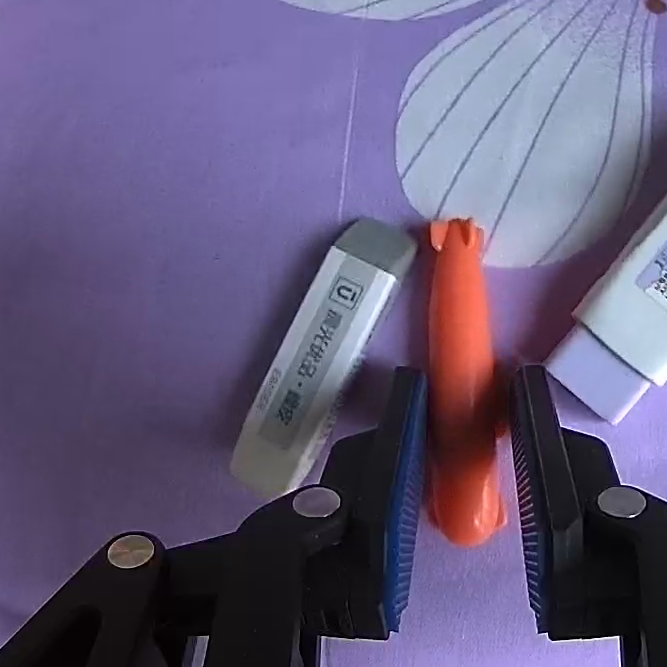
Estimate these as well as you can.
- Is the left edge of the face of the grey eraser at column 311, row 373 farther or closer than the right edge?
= Farther
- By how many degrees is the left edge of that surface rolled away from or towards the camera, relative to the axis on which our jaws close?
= Away from the camera by 2°
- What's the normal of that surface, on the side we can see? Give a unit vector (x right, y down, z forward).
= [-0.25, -0.09, -0.96]
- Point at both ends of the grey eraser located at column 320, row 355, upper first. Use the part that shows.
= column 386, row 217 and column 257, row 494
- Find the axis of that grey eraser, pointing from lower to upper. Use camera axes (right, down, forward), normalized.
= [0.43, -0.90, -0.01]
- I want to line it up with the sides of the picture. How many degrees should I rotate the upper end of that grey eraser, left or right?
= Turn it left by 25°
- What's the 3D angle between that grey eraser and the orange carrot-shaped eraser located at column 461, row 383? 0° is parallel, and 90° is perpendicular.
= 27°
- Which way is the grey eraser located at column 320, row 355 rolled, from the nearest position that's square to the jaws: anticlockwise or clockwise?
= Clockwise
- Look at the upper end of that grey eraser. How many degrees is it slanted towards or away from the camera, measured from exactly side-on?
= Towards the camera by 3°
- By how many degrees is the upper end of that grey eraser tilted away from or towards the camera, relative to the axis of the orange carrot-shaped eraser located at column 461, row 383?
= Towards the camera by 9°
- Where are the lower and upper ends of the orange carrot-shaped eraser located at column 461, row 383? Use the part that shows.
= column 470, row 547 and column 454, row 218
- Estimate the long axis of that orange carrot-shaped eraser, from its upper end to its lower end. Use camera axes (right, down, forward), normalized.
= [0.00, 0.99, -0.15]
